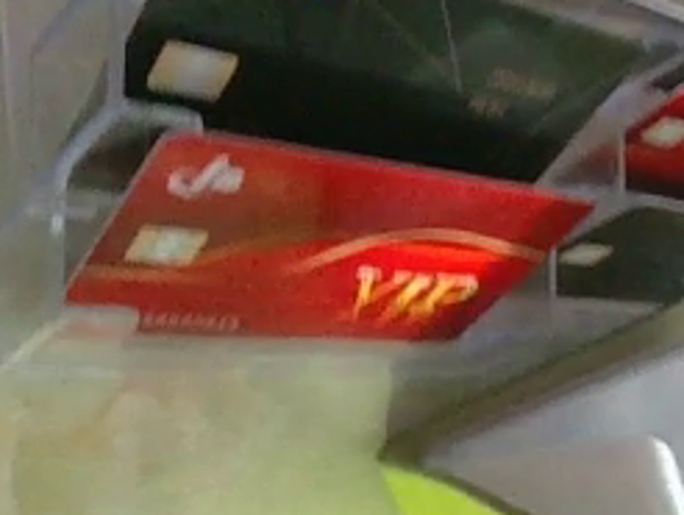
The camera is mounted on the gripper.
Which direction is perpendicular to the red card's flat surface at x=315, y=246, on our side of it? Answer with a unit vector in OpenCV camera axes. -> [0.20, 0.85, -0.48]
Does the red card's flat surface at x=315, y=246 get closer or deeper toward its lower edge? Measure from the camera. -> deeper
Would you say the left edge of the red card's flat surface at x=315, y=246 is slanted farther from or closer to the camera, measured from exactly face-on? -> closer
